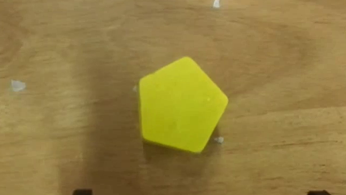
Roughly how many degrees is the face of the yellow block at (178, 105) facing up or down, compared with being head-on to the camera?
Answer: Up by 1°
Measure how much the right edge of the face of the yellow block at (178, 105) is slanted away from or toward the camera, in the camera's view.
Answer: Away by 8°
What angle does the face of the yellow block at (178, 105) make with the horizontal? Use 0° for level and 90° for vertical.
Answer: 5°
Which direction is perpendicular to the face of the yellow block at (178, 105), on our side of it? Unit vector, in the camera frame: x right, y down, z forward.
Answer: (0.12, -0.03, -0.99)
